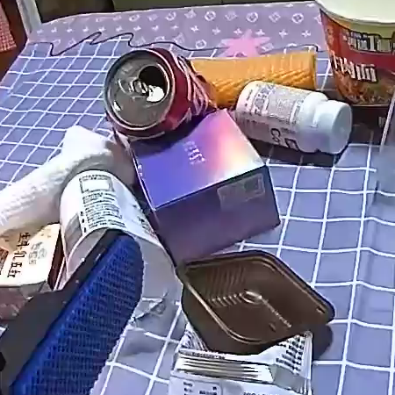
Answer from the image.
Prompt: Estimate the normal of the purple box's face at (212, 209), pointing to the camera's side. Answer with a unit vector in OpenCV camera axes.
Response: (0.30, 0.54, -0.79)

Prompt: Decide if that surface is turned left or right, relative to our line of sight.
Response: right

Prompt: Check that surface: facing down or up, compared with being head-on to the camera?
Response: down

